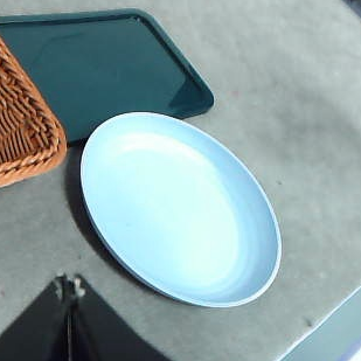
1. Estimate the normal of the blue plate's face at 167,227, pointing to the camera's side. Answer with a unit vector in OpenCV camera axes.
[0.54, -0.56, -0.63]
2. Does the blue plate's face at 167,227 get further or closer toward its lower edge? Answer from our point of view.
closer
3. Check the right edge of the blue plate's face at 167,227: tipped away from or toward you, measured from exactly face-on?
away
